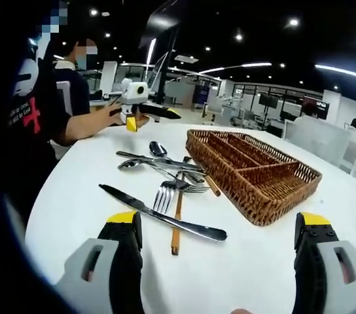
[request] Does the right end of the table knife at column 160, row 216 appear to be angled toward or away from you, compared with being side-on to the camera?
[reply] toward
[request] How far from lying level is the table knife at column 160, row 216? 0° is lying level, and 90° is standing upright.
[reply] 5 degrees
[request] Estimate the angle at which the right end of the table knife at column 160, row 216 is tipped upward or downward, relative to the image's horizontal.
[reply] 24 degrees down
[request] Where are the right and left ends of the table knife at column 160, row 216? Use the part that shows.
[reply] column 226, row 237 and column 100, row 182
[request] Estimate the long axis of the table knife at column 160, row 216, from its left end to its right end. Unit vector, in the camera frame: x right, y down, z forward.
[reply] x=0.88, y=0.20, z=-0.44
